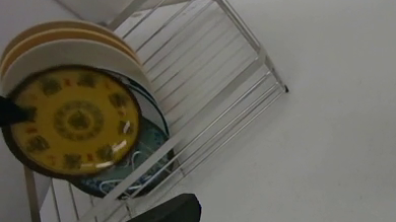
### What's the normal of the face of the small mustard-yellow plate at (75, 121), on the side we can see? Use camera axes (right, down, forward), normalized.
(0.17, 0.19, -0.97)

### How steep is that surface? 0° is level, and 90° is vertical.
64°

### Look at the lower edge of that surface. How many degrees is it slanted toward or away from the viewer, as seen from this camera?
12° away from the viewer

